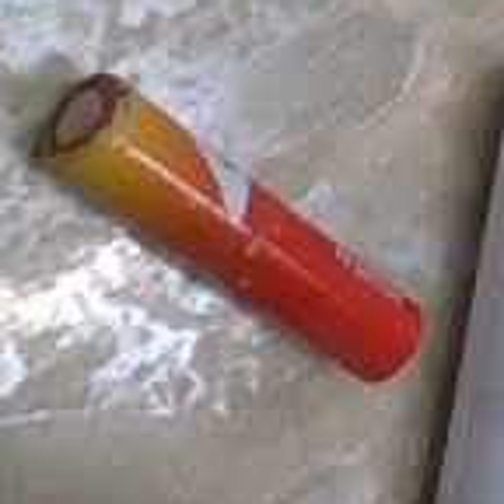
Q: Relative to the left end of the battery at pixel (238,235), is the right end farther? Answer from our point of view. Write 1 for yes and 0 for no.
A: 1
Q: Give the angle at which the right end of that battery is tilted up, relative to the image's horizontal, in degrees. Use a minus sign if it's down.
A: -35
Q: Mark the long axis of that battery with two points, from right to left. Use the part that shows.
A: (410,357) and (58,108)
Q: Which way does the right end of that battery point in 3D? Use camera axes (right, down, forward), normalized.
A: [0.71, 0.49, 0.51]
